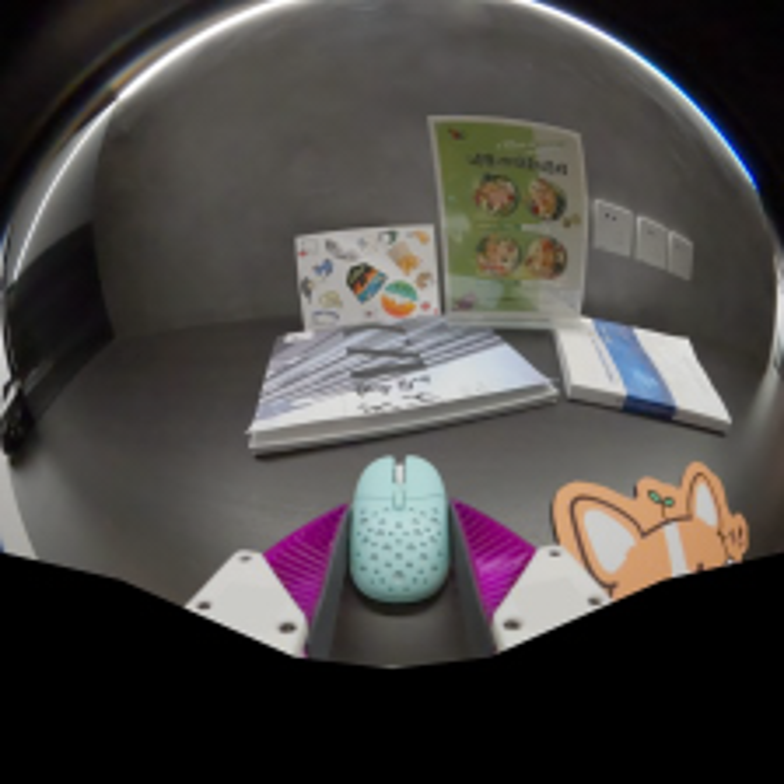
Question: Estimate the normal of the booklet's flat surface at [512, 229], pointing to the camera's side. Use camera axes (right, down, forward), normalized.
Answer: [-0.12, 0.57, -0.81]

